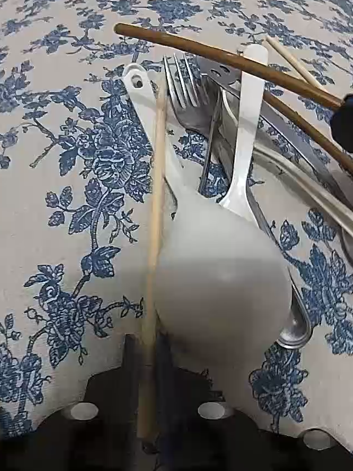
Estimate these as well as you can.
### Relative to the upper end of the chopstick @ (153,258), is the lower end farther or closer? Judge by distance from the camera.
closer

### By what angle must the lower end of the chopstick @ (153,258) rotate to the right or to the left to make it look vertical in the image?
turn it 3 degrees to the right

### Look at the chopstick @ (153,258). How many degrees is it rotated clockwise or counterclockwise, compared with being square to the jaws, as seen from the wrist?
4 degrees clockwise

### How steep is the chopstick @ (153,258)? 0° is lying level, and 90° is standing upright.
1 degree

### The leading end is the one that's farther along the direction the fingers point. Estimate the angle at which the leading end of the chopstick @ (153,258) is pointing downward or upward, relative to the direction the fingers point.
50 degrees upward

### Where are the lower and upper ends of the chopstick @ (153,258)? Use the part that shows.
(143,439) and (162,78)

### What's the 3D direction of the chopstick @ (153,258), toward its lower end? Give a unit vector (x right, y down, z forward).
(-0.02, 0.87, -0.49)

